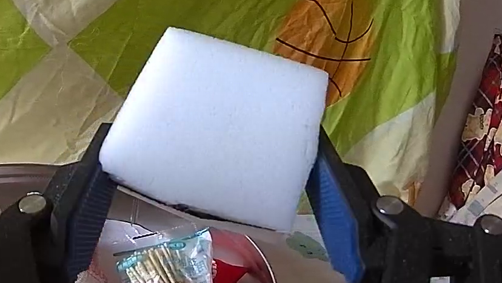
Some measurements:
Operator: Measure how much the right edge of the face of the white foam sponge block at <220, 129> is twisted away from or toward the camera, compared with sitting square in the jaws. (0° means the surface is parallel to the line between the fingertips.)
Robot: 0°.
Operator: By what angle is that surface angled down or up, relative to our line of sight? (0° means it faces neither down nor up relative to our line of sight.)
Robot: 21° up.
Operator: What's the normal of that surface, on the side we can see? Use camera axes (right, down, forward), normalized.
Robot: (0.10, -0.33, -0.94)
